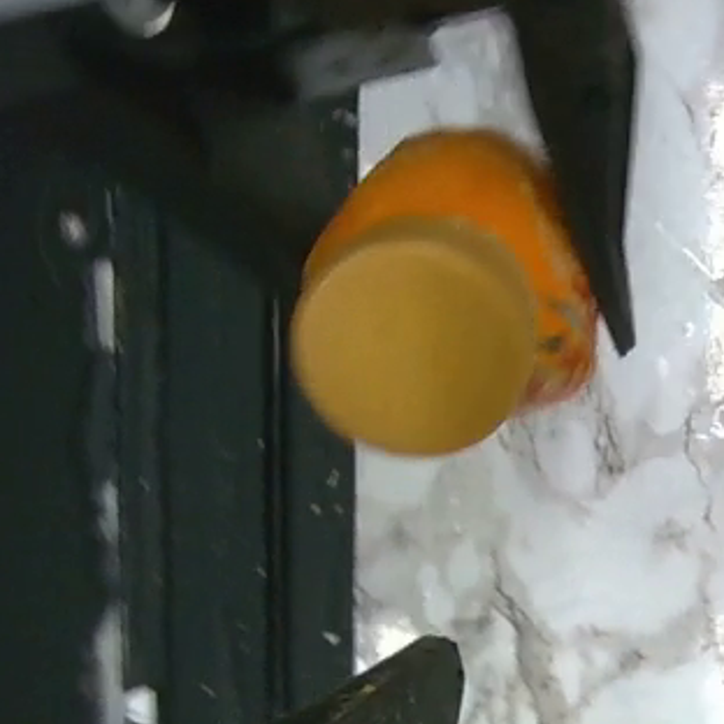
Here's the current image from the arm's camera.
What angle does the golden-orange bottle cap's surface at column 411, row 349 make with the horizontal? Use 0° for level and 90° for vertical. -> 22°
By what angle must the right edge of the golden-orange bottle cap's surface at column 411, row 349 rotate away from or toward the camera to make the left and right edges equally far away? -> turn it 5° away from the camera
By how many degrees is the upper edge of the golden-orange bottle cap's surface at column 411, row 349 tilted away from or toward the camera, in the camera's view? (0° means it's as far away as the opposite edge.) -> 13° toward
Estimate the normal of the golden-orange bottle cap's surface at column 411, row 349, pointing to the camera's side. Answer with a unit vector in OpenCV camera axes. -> x=-0.13, y=0.24, z=-0.96
